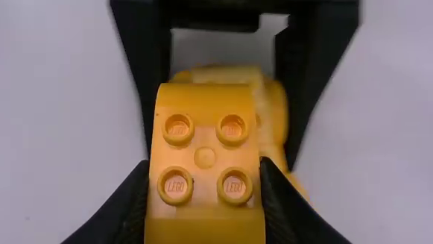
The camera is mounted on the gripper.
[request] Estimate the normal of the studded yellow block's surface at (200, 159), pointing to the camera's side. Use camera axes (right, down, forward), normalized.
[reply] (0.03, -0.36, -0.93)
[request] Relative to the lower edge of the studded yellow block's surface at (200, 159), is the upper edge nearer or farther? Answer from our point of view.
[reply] Farther.
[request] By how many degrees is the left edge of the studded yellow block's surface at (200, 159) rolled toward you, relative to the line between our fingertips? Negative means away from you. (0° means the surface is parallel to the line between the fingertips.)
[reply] 0
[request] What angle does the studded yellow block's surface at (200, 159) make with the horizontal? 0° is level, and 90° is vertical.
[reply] 6°.
